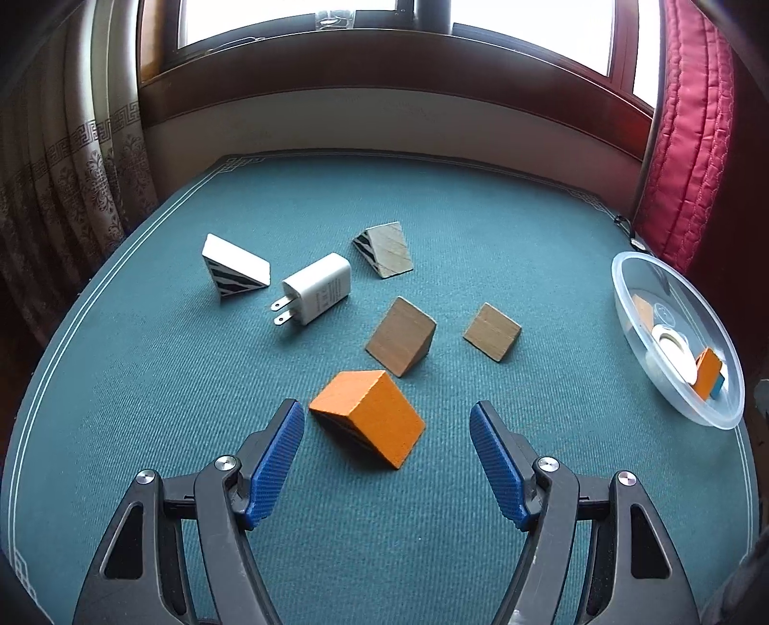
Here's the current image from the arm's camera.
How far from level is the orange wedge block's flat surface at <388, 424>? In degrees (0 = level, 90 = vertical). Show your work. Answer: Normal (right, down, forward): x=0.63, y=-0.17, z=-0.75
Up: x=0.06, y=-0.68, z=-0.73
Result: 45°
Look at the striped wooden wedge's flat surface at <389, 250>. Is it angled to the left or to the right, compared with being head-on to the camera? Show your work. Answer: Normal (right, down, forward): x=0.39, y=-0.02, z=-0.92
Result: right
